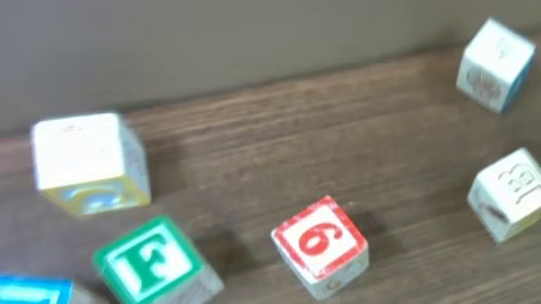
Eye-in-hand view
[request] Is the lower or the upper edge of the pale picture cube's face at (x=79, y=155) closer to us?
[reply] the lower edge
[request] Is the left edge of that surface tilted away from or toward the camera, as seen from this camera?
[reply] away from the camera
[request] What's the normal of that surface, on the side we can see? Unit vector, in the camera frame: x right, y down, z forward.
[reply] [-0.17, -0.48, -0.86]
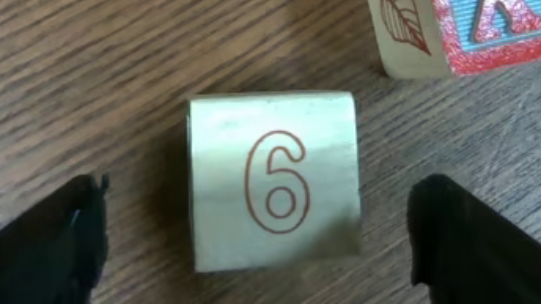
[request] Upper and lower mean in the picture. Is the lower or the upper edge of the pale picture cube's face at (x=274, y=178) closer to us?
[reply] the upper edge
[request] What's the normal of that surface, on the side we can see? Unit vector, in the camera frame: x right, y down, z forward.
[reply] [0.18, 0.12, -0.98]
